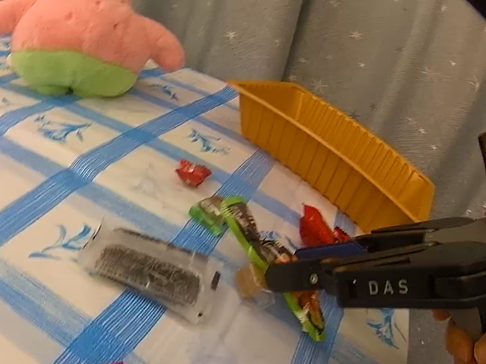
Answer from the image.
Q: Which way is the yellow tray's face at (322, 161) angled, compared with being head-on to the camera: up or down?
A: down
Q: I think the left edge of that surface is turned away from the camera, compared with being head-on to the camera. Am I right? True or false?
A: true
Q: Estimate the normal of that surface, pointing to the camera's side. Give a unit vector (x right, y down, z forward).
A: (-0.64, 0.50, -0.58)
